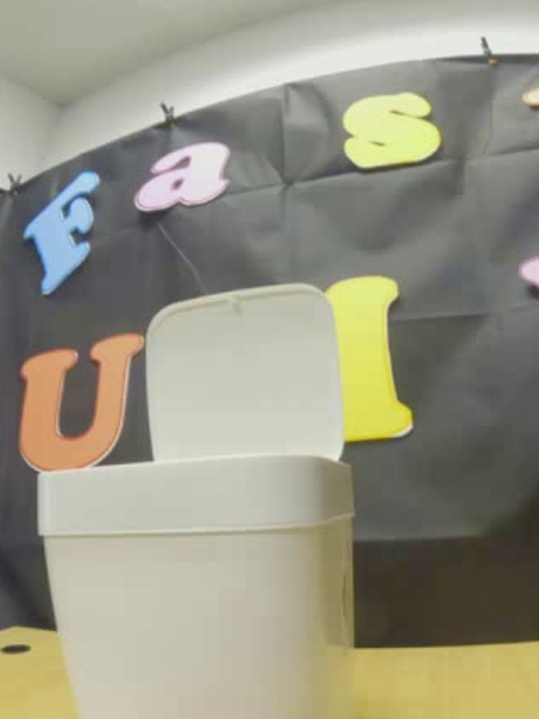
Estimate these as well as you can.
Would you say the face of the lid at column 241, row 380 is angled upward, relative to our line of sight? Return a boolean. true
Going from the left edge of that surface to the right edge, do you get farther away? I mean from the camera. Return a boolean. false
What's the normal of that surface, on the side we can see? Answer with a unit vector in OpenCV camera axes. [-0.32, -0.20, -0.93]
